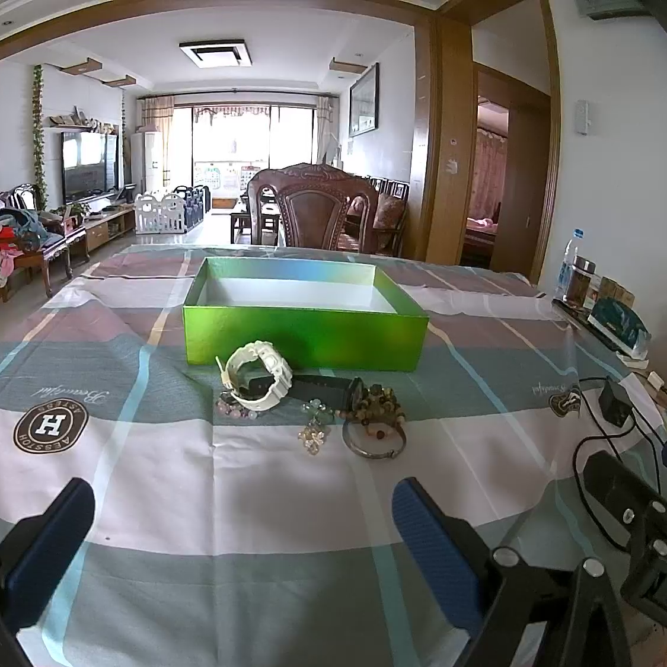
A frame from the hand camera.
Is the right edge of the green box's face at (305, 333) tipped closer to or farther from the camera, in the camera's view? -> Farther
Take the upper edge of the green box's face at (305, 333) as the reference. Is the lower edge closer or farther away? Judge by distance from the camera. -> Farther away
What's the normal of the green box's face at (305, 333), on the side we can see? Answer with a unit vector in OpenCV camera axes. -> [0.19, 0.46, -0.87]
